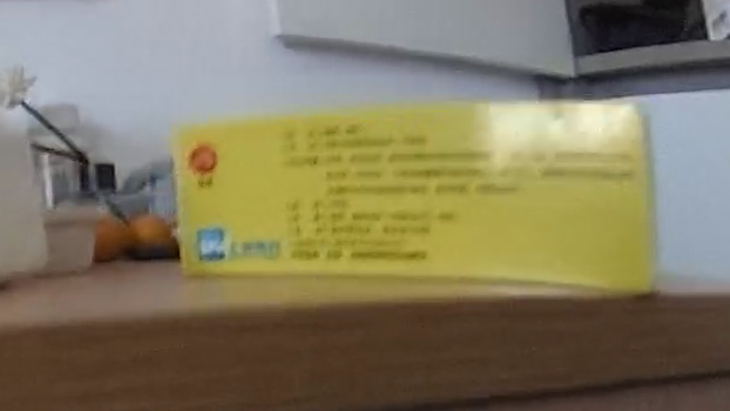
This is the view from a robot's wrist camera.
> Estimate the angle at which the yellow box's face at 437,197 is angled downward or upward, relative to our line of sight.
2 deg up
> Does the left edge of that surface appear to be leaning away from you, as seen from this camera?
yes
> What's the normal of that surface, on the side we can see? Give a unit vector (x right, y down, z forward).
x=-0.35, y=-0.02, z=-0.94
